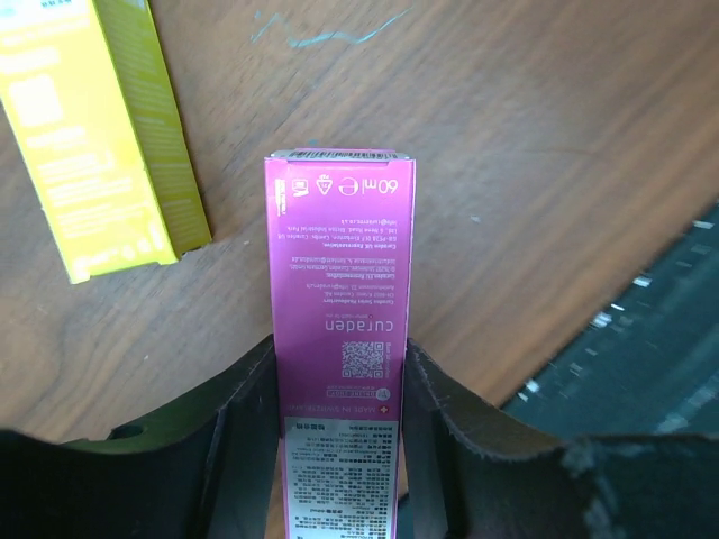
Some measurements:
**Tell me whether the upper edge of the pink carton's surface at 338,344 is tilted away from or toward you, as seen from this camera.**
toward me

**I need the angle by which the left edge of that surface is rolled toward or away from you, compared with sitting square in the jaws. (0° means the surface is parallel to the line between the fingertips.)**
away from me by 1°

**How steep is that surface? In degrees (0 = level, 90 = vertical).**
8°

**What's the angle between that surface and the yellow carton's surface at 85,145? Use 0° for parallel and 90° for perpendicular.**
6°

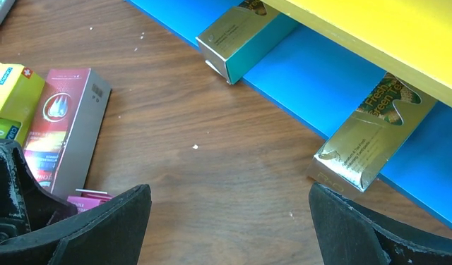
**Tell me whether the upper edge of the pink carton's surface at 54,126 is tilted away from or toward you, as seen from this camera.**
away from me

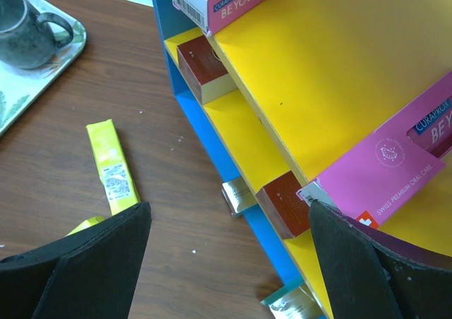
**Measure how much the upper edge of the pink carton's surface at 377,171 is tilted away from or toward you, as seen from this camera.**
away from me by 23°

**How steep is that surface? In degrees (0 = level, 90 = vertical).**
4°

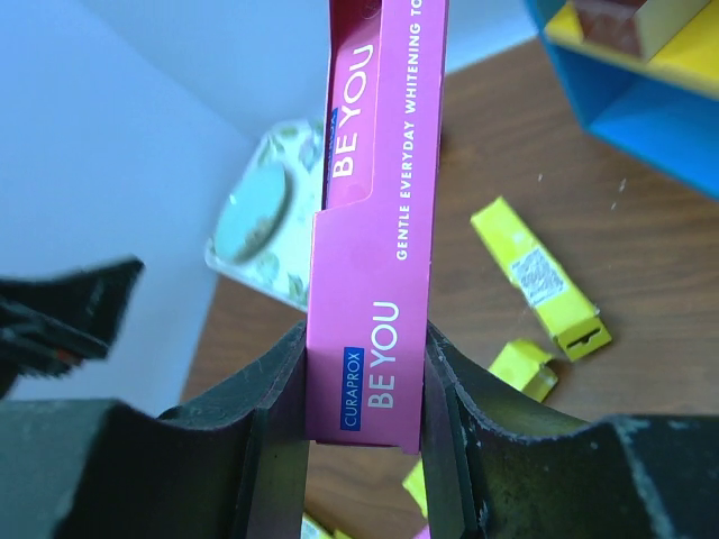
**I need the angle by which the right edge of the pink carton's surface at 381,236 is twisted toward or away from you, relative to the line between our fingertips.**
toward me by 4°

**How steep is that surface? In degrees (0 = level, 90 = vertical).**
42°

